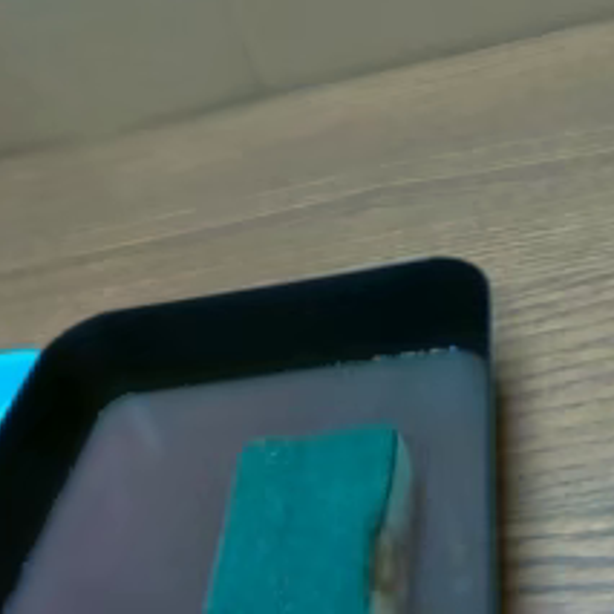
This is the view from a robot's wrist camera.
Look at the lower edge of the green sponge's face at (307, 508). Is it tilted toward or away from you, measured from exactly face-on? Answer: toward
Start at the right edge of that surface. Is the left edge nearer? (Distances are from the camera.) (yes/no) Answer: no
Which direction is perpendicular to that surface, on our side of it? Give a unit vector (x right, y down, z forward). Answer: (-0.26, -0.76, -0.59)
